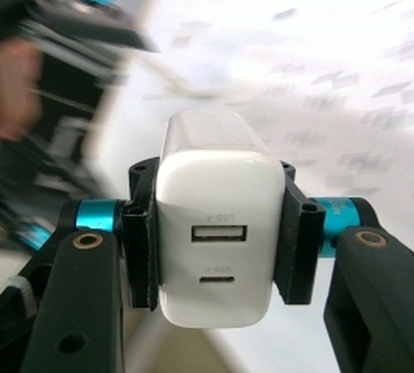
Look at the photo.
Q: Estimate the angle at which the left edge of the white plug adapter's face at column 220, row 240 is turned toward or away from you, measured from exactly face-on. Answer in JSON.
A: {"direction": "toward", "degrees": 7}
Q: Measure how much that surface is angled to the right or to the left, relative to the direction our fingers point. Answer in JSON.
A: {"direction": "left", "degrees": 1}
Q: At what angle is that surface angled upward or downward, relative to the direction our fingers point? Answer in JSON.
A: {"direction": "down", "degrees": 2}
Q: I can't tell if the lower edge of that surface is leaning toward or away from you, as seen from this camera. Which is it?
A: away
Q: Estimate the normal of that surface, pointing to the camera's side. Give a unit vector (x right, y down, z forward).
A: (0.07, 0.33, -0.94)
